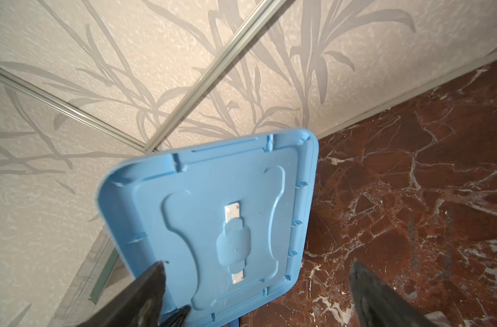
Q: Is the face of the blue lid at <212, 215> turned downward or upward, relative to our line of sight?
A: Down
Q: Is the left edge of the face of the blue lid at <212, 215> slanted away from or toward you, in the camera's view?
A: Toward
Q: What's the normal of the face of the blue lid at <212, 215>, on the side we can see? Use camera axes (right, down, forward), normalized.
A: [0.36, 0.46, -0.81]
